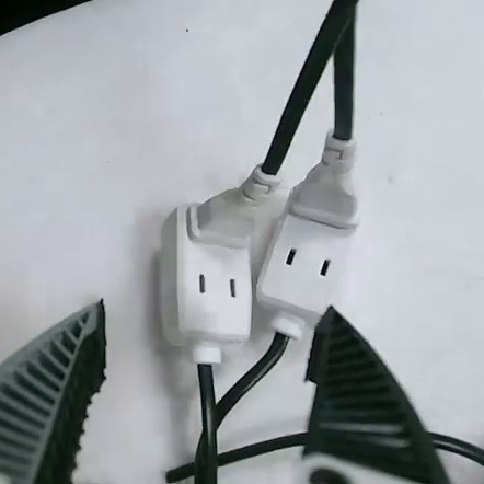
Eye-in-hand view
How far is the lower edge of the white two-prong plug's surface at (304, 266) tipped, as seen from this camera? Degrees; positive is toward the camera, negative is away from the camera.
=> 10
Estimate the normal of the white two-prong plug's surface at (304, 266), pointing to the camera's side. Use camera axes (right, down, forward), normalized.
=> x=0.02, y=-0.23, z=-0.97
